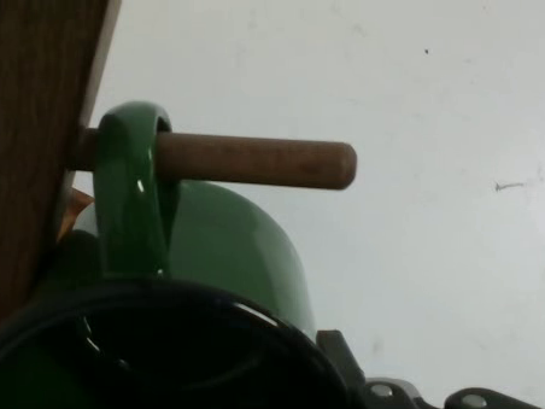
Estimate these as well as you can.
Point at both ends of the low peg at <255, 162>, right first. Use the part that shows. <356, 168> and <156, 156>
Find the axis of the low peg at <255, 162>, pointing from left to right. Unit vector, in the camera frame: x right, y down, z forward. x=0.99, y=0.08, z=-0.11
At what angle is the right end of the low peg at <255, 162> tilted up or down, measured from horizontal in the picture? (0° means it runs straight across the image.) 4 degrees down
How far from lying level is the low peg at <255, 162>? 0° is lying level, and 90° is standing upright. 28 degrees
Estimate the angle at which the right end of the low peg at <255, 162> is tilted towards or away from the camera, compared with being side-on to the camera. 8 degrees towards the camera
